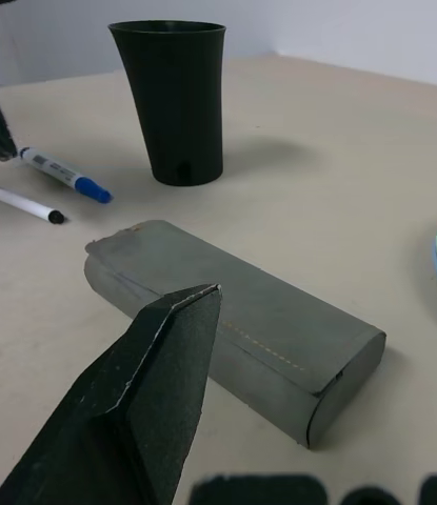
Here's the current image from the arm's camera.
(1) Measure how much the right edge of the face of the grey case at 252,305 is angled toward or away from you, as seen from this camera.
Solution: Toward by 4°.
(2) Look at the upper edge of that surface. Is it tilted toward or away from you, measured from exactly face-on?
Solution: Away.
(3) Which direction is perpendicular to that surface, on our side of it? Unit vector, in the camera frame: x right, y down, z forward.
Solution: (-0.08, -0.83, -0.54)
